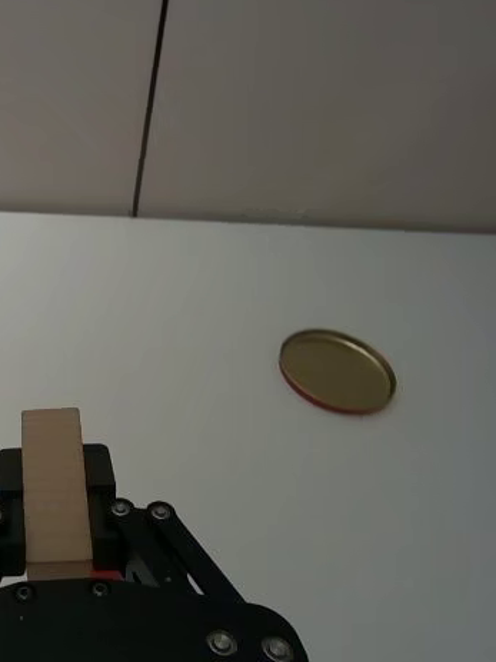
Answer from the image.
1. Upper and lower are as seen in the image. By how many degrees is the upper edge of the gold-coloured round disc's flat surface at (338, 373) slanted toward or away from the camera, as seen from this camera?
away from the camera by 42 degrees
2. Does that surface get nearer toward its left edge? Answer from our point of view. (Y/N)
Y
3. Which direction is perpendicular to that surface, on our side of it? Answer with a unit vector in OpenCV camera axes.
x=0.24, y=-0.68, z=-0.69
